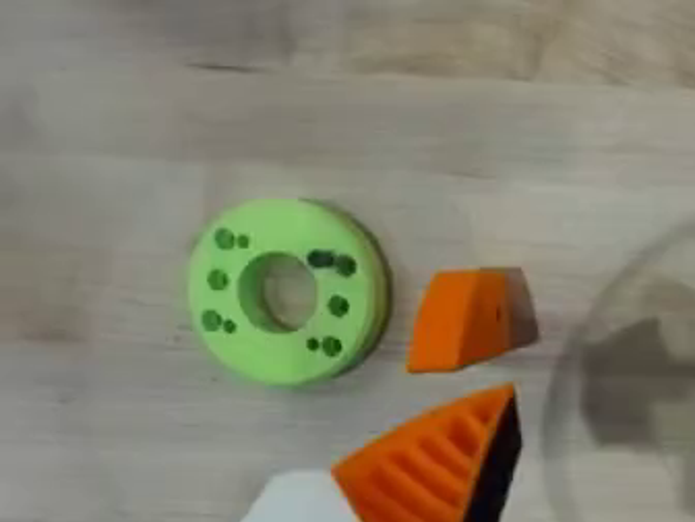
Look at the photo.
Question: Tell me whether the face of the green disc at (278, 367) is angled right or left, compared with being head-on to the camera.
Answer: Left

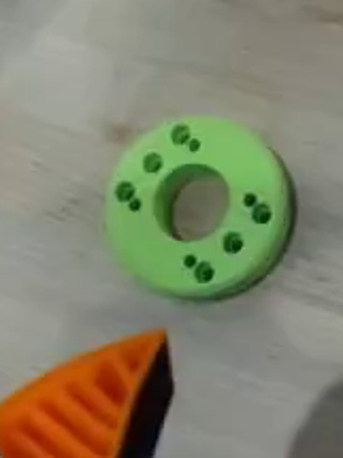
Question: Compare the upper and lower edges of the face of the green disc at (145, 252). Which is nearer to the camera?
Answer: Lower

